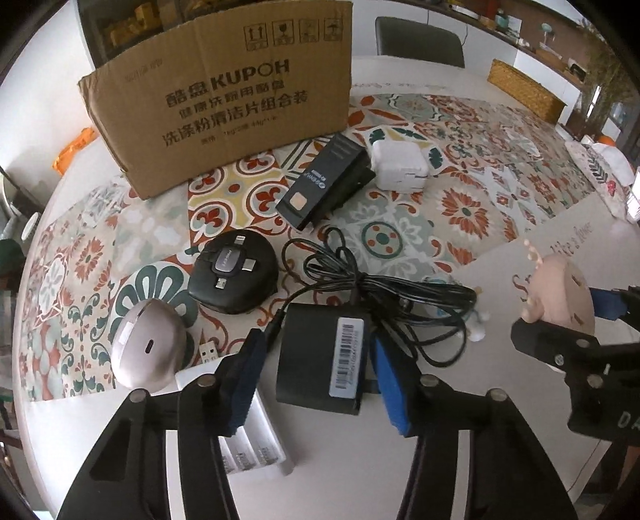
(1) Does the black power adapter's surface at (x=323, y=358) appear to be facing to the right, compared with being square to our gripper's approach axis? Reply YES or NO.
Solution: NO
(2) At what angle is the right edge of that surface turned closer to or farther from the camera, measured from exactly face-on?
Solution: 6° closer
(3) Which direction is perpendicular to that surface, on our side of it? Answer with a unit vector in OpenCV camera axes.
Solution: [-0.11, -0.38, -0.92]
